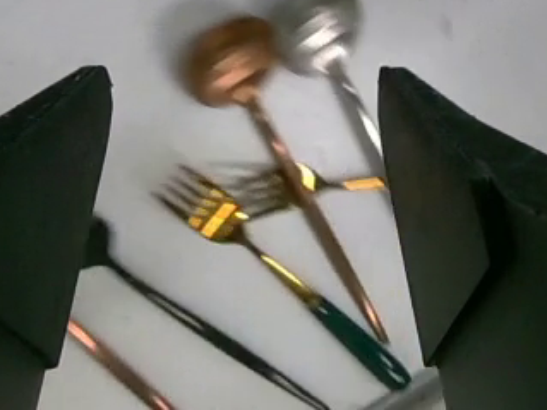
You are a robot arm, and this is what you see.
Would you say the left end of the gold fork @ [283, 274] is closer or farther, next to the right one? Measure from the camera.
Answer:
closer
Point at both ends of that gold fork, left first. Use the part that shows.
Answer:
[171, 176] and [407, 383]
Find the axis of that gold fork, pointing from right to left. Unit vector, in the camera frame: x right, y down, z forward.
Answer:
x=-0.66, y=-0.59, z=-0.46
